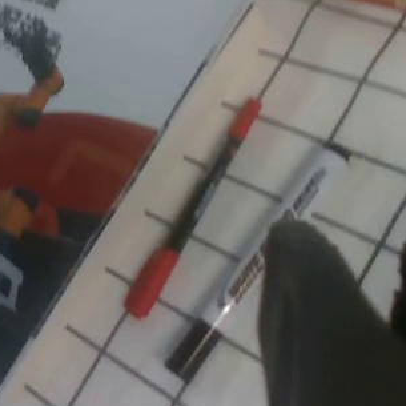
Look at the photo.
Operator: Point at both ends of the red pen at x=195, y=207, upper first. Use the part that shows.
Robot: x=259, y=99 and x=132, y=315
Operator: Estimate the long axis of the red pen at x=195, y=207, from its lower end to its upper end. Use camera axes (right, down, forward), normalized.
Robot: (0.49, -0.85, 0.21)
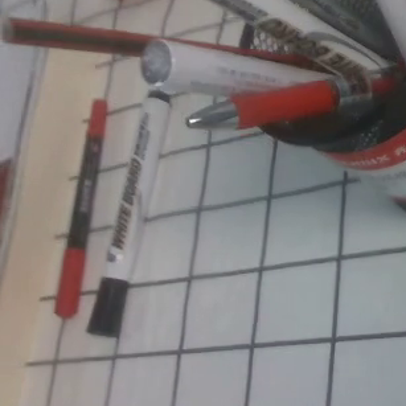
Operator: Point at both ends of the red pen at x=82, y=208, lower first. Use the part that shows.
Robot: x=64, y=318 and x=100, y=99
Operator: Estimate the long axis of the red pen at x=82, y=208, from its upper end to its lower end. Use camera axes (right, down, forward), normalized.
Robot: (-0.10, 0.91, -0.41)
